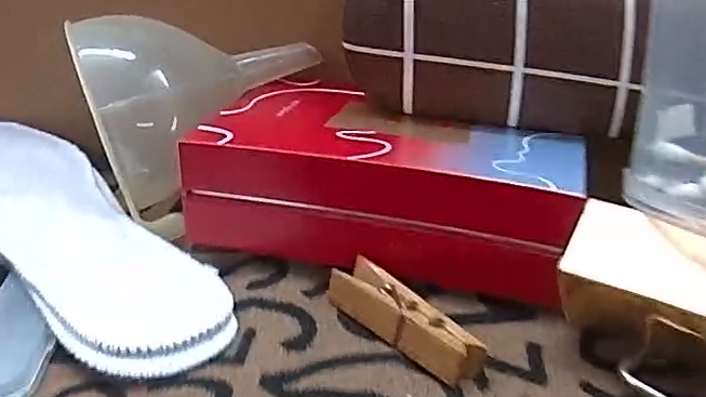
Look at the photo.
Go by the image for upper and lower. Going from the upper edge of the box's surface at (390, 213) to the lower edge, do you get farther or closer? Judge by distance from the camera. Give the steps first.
Normal (right, down, forward): x=-0.26, y=0.33, z=-0.91
Result: farther
